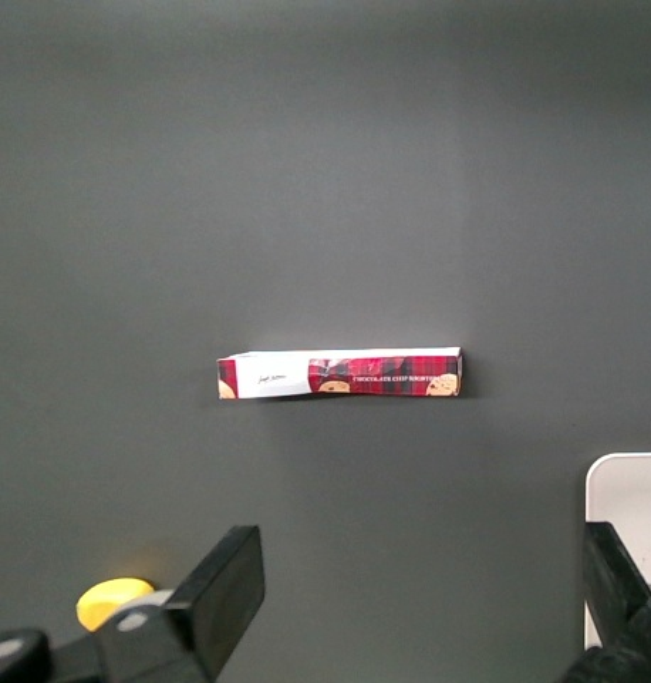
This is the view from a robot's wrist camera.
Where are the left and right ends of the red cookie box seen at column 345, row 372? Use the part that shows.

column 218, row 378 and column 461, row 367

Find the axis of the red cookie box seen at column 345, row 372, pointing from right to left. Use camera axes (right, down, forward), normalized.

x=-0.97, y=0.05, z=0.23

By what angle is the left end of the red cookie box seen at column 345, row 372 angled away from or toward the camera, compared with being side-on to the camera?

12° away

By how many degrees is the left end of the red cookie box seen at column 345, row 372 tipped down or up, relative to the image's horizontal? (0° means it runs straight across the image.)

3° down

